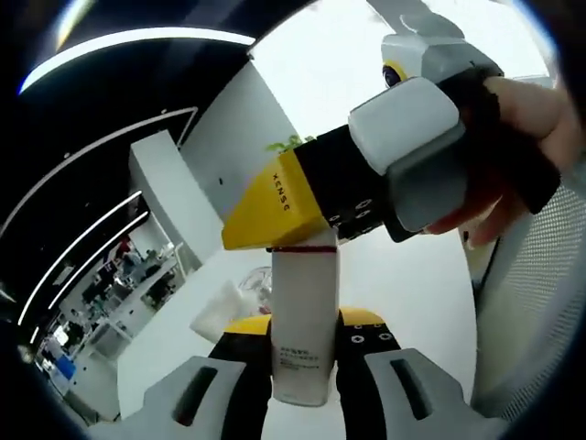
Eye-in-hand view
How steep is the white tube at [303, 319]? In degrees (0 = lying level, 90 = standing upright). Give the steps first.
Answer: Ends: upper [304, 229]; lower [301, 405]
Axis, lower to upper (right, down, forward): (0.01, -0.99, 0.11)
Up: (-0.51, -0.81, -0.29)
Result: 50°
